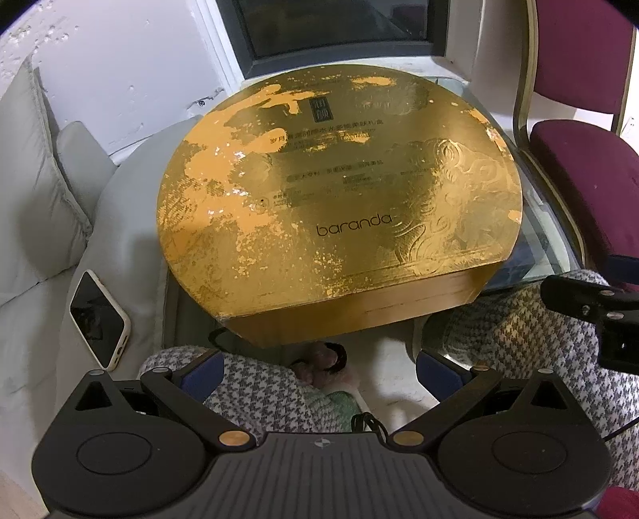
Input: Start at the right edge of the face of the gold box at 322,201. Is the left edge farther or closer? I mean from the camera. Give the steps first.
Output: Normal (right, down, forward): x=-0.13, y=-0.43, z=-0.89
Result: farther
